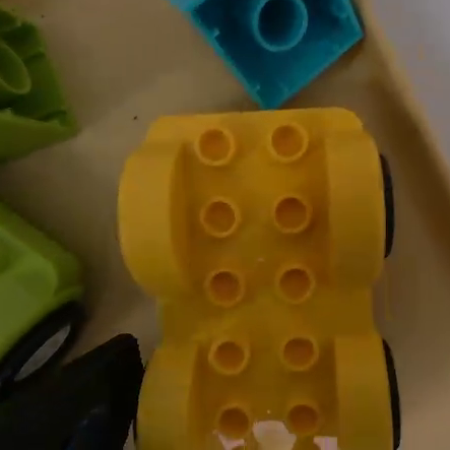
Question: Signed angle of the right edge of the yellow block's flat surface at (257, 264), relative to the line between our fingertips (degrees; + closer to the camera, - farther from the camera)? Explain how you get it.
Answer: Normal (right, down, forward): x=-0.21, y=0.05, z=-0.98
Line between the fingertips: x=0.98, y=0.00, z=-0.22
Result: -1

